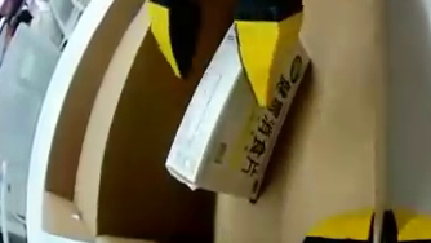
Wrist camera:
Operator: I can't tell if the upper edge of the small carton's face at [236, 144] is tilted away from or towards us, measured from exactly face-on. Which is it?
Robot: towards
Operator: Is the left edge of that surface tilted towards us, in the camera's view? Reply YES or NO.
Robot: YES
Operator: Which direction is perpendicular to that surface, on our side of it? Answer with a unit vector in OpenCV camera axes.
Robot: x=0.67, y=0.25, z=-0.70
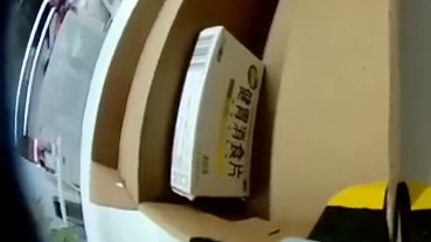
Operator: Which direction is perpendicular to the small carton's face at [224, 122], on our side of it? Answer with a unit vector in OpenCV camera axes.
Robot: x=0.67, y=0.04, z=-0.74
